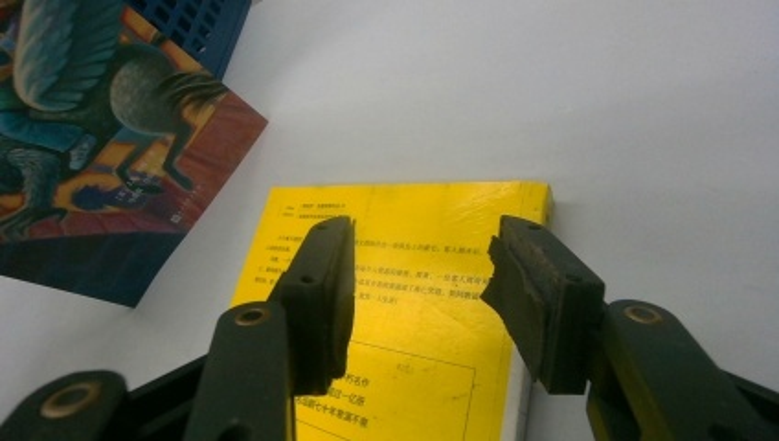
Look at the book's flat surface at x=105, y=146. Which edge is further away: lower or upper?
the lower edge

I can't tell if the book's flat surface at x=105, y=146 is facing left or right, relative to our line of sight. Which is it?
right

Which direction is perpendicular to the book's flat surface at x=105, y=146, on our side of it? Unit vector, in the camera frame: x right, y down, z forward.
[0.65, 0.42, -0.63]

